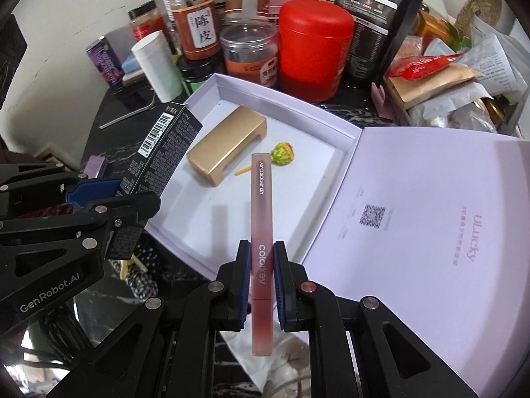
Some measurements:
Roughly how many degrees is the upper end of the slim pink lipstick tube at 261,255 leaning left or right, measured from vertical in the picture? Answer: 0 deg.
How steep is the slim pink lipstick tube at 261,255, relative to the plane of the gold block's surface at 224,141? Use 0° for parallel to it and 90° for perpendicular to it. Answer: 3 deg.
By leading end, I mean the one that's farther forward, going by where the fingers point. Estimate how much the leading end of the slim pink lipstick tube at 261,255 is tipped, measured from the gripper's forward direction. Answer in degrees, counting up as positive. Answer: 59
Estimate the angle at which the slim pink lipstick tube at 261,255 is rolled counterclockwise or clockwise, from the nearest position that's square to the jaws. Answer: 1 deg counterclockwise.
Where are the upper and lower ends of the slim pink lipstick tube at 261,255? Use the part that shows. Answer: 261,153 and 262,355
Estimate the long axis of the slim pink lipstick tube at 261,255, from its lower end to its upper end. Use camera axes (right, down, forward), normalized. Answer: x=-0.01, y=-0.97, z=0.24
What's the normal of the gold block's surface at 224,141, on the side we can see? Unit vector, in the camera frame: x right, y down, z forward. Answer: x=-0.03, y=-0.30, z=-0.95
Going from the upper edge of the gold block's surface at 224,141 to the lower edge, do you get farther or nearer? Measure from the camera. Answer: Nearer.
